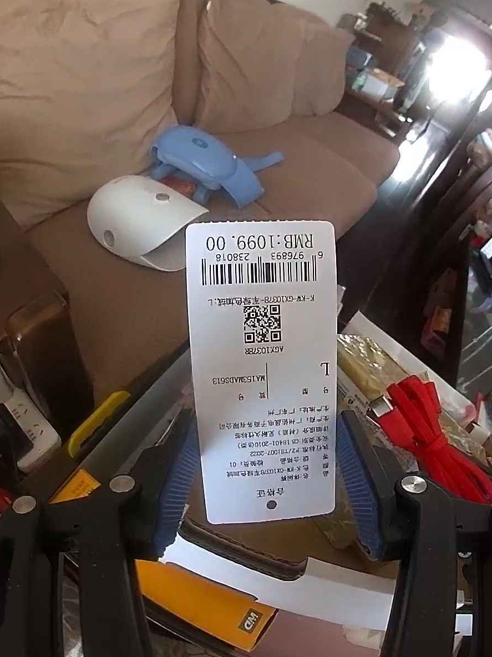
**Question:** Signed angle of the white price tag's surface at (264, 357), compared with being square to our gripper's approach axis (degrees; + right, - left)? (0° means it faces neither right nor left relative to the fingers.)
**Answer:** 6

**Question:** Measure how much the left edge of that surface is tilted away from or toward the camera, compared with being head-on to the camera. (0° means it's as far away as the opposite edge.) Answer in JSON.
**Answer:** {"direction": "toward", "degrees": 7}

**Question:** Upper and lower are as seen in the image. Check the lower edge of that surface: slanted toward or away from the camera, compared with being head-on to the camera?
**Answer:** Away.

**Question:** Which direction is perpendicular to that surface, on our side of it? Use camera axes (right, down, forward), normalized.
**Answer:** x=0.06, y=0.09, z=-0.99

